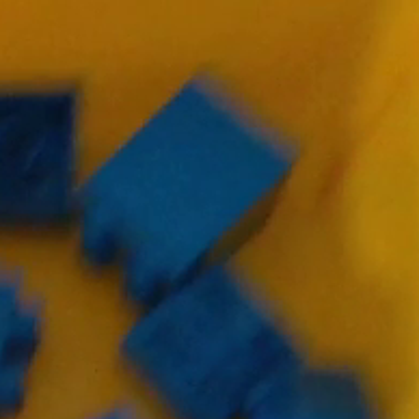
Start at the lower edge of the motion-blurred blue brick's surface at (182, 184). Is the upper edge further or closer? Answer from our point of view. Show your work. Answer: Normal (right, down, forward): (0.12, -0.40, -0.91)
Result: further
